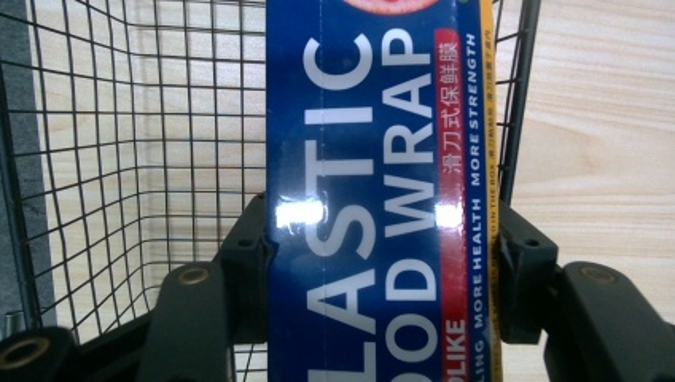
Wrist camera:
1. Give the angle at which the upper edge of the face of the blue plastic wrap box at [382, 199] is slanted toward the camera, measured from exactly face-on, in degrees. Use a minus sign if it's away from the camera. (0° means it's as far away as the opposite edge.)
3
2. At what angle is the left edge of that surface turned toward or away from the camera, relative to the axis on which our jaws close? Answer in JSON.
{"direction": "away", "degrees": 3}
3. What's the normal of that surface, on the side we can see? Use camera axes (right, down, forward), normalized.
x=-0.05, y=0.03, z=-1.00
